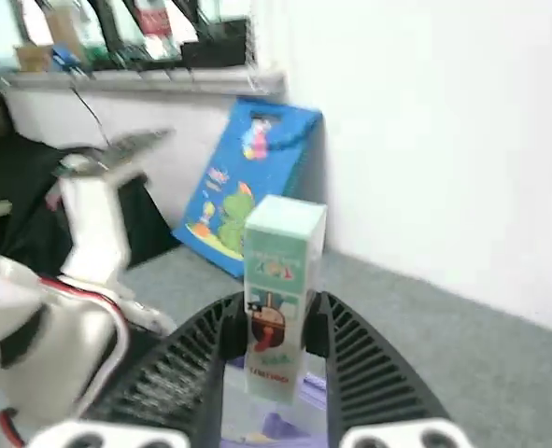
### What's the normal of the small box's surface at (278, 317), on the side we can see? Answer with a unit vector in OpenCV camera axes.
x=-0.31, y=0.45, z=-0.84

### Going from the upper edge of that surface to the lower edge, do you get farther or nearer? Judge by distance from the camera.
Farther

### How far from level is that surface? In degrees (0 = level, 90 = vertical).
90 degrees

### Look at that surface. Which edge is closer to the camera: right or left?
Right

